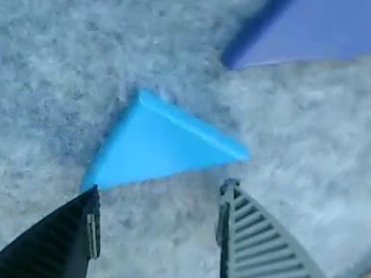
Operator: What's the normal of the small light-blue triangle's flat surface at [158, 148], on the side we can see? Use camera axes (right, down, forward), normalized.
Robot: x=0.10, y=0.51, z=-0.86
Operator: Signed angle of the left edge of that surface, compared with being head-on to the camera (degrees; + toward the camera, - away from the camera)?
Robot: 3
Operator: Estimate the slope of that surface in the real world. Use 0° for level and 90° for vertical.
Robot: 3°
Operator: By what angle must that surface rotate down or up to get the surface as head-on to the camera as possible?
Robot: Turn it up by 32°
